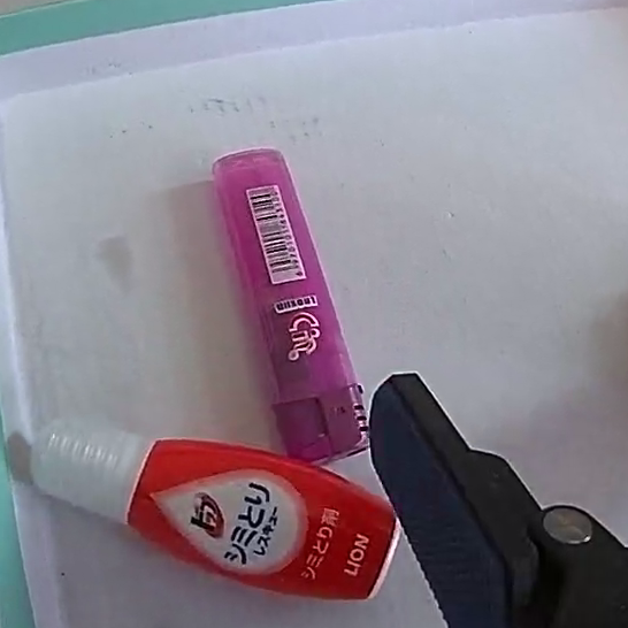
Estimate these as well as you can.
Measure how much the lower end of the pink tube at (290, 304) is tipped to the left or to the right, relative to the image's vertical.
17 degrees to the right.
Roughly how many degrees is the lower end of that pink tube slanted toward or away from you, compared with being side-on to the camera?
22 degrees toward me.
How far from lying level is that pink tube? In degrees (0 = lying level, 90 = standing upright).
1 degree.
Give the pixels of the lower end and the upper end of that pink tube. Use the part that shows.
(336, 459) and (240, 149)
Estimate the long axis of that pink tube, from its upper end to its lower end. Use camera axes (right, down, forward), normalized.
[0.29, 0.90, -0.33]
